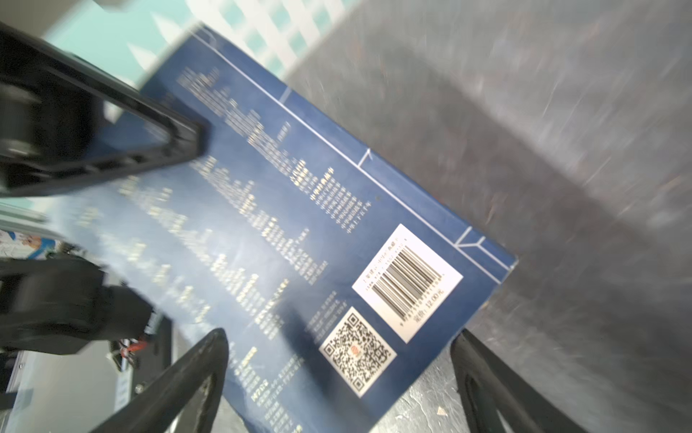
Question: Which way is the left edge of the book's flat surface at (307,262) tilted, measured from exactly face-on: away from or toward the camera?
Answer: away

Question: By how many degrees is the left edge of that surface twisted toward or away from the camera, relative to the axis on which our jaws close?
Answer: 13° away

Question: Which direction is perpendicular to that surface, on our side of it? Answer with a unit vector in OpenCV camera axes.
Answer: [-0.21, -0.10, -0.97]

